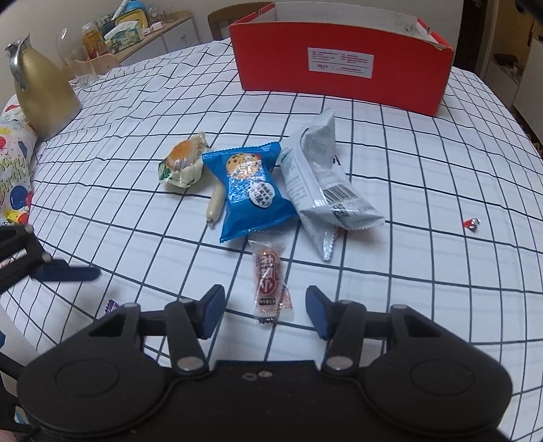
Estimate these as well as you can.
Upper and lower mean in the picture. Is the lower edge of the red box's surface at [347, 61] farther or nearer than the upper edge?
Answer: farther
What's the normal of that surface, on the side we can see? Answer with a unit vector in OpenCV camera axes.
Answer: x=-0.27, y=0.86, z=-0.43
